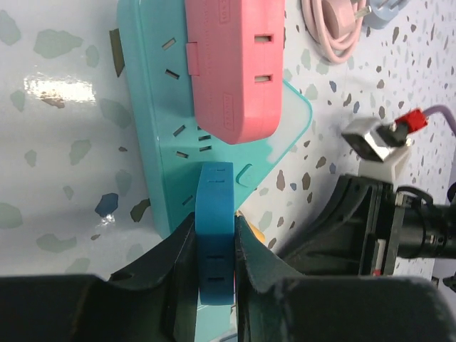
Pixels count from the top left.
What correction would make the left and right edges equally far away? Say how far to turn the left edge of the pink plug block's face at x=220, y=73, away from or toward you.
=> turn it 57 degrees toward me
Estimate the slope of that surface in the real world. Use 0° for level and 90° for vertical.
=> 86 degrees
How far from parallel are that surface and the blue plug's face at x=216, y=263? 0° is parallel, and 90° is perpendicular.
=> 58 degrees
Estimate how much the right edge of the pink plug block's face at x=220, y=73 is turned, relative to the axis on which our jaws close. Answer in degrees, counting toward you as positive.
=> 55
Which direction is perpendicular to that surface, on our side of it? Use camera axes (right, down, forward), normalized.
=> (-0.82, 0.26, -0.51)
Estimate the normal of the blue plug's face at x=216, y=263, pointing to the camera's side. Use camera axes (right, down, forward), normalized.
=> (0.04, 0.25, -0.97)
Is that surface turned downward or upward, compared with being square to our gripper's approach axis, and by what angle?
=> 33 degrees up
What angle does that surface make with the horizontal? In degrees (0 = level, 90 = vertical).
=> 36 degrees
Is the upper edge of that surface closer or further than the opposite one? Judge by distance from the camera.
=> closer
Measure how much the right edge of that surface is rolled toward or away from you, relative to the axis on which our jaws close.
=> 2 degrees away
